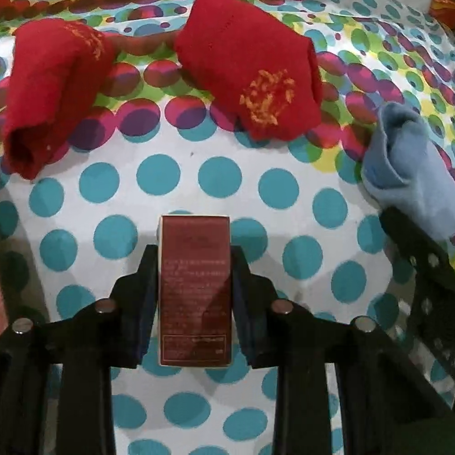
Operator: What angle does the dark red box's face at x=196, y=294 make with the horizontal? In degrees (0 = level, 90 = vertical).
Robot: 2°
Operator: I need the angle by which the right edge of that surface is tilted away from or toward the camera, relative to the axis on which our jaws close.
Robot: 1° toward the camera
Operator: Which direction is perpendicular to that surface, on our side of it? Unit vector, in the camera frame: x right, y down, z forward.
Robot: [0.12, -0.20, -0.97]
